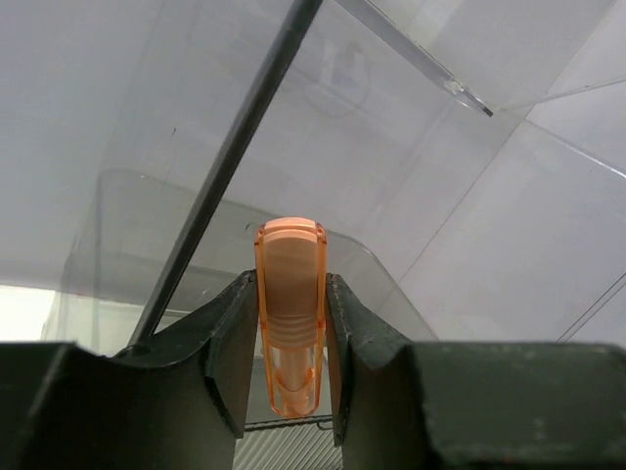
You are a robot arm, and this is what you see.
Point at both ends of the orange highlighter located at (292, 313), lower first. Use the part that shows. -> (294, 417) and (291, 217)
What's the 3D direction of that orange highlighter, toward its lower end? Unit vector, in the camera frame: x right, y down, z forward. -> x=0.00, y=0.96, z=0.29
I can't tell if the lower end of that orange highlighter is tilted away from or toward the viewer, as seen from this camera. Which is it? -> away from the viewer
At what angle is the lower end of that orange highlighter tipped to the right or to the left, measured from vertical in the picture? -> 1 degree to the right
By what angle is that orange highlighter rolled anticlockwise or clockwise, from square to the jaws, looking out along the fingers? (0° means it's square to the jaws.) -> 0 degrees
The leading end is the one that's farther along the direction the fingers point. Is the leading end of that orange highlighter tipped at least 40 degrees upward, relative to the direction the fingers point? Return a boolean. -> true
